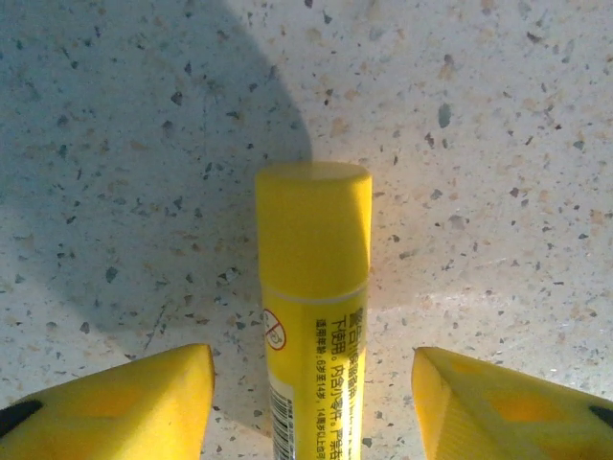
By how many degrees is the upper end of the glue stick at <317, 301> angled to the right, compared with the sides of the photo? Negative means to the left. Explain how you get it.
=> Ends: upper <315, 162>; lower <320, 459>
Result: -1
